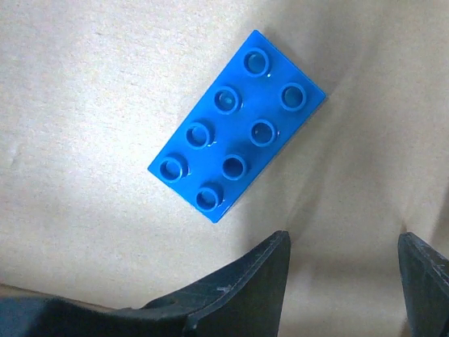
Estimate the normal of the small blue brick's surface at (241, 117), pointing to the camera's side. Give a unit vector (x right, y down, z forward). x=-0.28, y=0.16, z=-0.95
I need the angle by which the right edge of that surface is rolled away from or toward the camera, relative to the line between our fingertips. 3° away
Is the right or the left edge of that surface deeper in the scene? left
